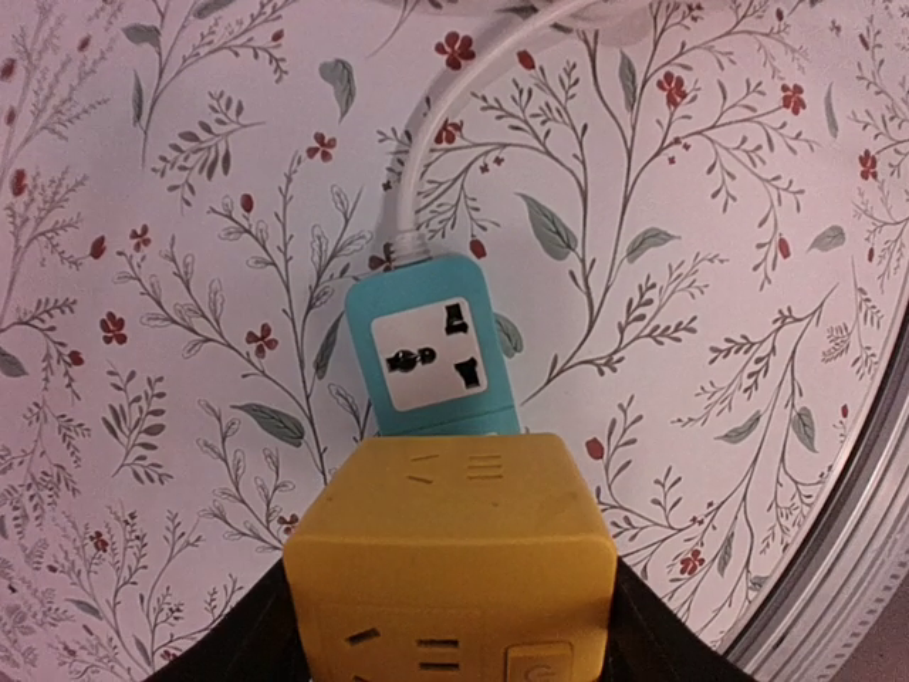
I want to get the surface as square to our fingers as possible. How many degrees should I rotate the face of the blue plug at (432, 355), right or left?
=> Turn it 2° left
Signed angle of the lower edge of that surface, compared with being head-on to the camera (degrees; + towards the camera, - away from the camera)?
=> -12
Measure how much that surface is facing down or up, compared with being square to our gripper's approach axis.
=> 16° up
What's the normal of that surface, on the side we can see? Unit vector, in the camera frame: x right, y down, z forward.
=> x=0.03, y=0.17, z=-0.98
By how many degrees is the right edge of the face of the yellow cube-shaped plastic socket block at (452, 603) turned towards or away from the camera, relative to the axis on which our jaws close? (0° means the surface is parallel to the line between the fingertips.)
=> 4° towards
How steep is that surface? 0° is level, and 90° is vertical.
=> 7°
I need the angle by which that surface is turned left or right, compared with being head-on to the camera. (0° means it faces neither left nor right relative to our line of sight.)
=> 5° left
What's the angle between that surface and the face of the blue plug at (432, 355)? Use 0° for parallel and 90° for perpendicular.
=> 7°
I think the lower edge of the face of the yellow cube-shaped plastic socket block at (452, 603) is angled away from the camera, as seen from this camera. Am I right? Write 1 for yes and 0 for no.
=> 1
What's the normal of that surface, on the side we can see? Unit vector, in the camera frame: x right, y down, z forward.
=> x=-0.06, y=0.10, z=-0.99
